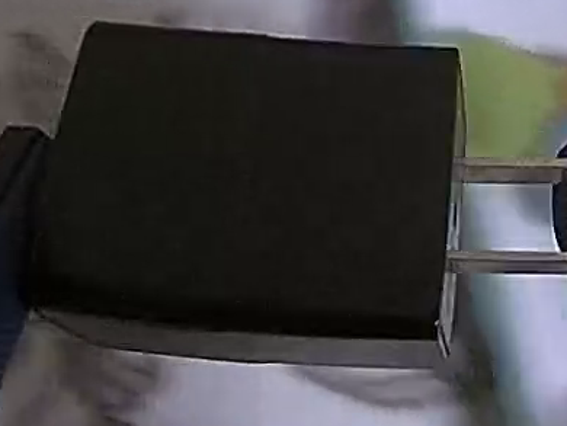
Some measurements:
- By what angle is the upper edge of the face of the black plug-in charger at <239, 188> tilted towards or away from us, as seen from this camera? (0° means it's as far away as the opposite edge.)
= 2° away
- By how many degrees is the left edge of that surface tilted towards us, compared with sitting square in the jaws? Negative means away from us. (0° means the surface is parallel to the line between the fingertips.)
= -5
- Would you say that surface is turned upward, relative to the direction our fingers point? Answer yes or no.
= Yes
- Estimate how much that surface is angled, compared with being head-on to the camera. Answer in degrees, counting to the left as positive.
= 8
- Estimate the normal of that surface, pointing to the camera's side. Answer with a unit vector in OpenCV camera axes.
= x=-0.09, y=-0.01, z=-1.00
